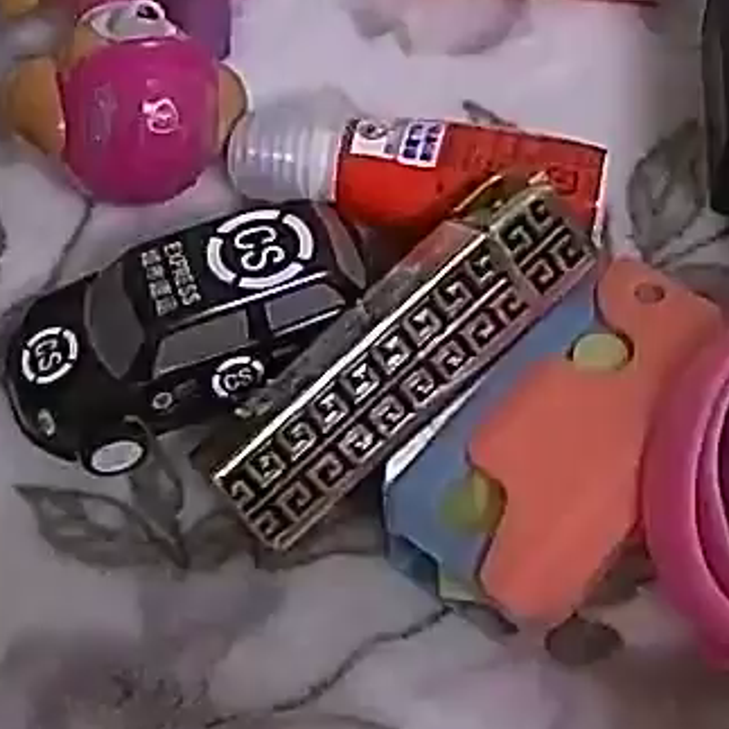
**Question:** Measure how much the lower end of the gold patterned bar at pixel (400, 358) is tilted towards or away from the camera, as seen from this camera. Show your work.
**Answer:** Ends: lower (238, 523); upper (563, 194)
Axis, upper to lower (right, down, forward): x=-0.70, y=0.70, z=-0.14
Result: 9 degrees towards the camera.

